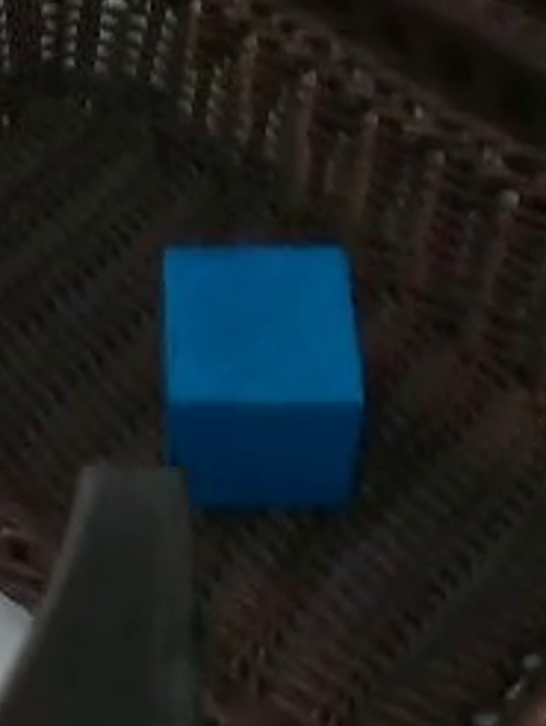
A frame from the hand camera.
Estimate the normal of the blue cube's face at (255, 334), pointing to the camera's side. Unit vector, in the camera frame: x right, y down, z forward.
x=0.06, y=-0.56, z=-0.82
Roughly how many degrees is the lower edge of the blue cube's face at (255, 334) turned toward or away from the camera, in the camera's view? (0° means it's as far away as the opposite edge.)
toward by 35°
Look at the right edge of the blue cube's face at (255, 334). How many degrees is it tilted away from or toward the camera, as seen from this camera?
away by 3°
